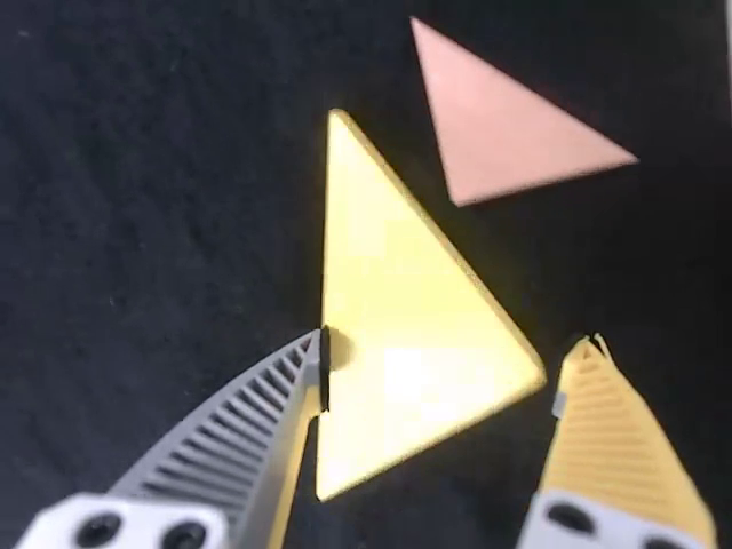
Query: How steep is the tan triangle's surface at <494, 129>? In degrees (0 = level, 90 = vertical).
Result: 1 deg
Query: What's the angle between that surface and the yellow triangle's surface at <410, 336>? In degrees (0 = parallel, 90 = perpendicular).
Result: 7 deg
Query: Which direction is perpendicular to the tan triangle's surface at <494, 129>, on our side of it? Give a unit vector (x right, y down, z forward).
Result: x=-0.03, y=0.33, z=-0.94
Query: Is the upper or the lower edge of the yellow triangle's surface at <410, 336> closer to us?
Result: the upper edge
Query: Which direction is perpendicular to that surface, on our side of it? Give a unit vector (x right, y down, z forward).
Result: x=-0.16, y=0.33, z=-0.93
